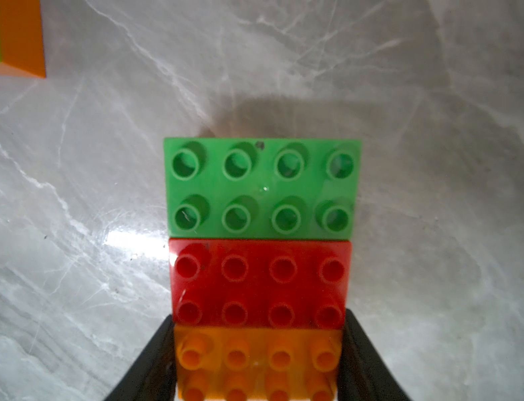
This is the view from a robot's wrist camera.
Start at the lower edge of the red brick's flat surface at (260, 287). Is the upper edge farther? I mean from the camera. no
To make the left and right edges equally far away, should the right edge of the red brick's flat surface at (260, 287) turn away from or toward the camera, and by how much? turn it 4 degrees toward the camera
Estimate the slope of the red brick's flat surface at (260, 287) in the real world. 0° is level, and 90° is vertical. 2 degrees
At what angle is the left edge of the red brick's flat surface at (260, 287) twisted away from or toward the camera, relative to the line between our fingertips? 1 degree away
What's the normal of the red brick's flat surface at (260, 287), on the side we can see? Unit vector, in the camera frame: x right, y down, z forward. (0.07, 0.18, -0.98)
